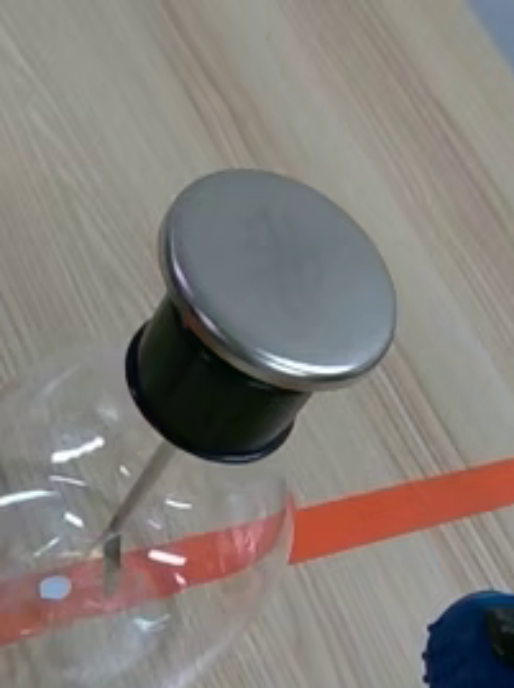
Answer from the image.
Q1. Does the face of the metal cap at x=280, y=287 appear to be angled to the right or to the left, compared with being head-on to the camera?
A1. to the right

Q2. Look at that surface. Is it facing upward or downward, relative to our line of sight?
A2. upward

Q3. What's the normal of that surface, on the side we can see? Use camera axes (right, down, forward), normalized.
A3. x=0.39, y=-0.58, z=-0.71

